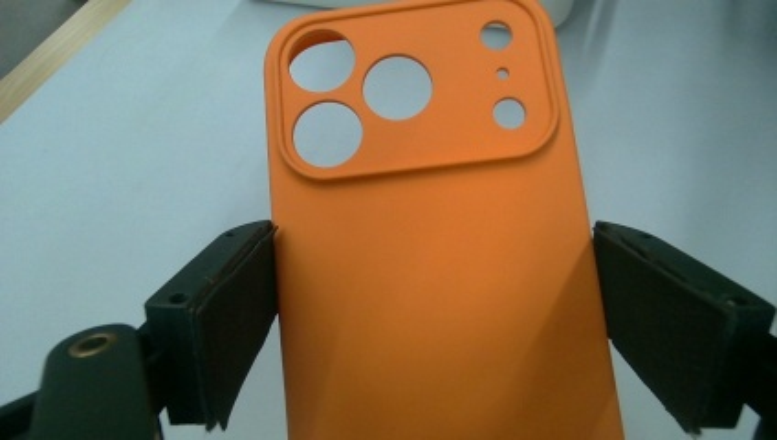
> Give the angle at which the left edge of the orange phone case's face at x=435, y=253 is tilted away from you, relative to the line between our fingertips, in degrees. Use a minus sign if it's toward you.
4
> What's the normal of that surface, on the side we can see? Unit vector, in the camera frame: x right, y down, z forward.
x=-0.06, y=-0.10, z=-0.99
